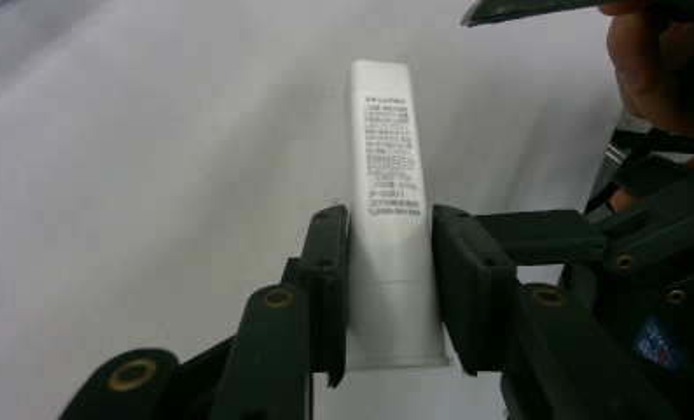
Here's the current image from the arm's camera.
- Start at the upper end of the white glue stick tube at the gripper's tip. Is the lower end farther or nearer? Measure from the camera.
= nearer
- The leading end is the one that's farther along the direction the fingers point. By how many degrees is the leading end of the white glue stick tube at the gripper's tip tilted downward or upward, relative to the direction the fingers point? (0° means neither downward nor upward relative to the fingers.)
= 54 degrees up
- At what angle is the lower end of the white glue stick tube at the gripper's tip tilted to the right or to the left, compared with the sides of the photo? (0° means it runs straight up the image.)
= 1 degree right
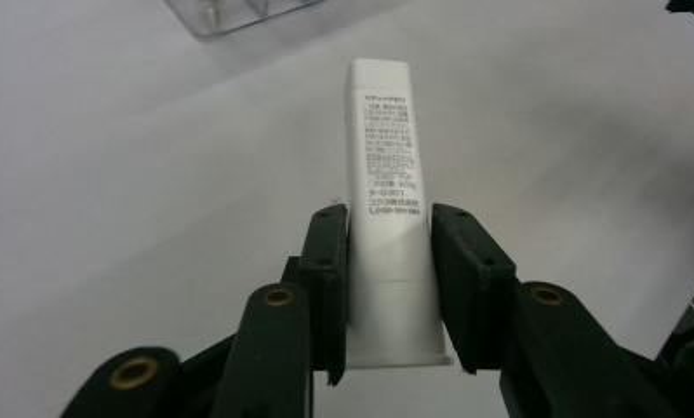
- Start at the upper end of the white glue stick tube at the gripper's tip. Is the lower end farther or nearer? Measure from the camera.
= nearer
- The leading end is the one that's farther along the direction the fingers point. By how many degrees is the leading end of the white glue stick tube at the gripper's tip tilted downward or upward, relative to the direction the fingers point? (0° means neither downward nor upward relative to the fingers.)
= 48 degrees up
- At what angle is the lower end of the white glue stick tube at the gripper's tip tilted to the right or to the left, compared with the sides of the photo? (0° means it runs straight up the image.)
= 4 degrees right
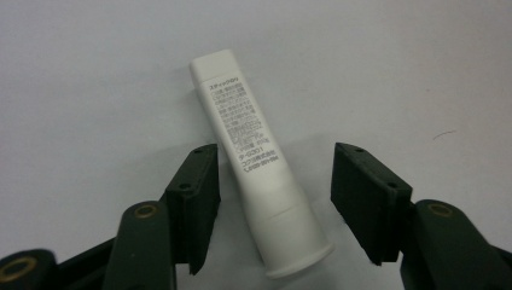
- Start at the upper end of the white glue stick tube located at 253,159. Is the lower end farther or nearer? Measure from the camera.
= nearer
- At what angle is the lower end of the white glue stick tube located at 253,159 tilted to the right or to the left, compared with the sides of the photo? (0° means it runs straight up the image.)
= 23 degrees right
